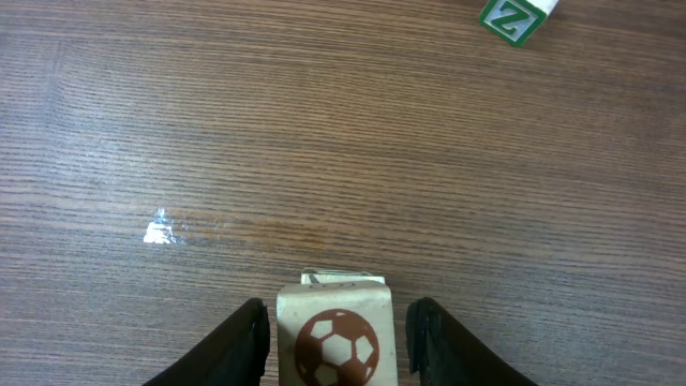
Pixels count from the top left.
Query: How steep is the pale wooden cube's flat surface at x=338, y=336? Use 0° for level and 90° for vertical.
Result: 1 degree
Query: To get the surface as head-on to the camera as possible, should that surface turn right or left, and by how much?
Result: turn it 3 degrees left
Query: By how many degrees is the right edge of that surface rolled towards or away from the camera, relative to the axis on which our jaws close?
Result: 4 degrees away from the camera
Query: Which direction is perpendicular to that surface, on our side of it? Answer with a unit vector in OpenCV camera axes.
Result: x=0.07, y=-0.19, z=-0.98
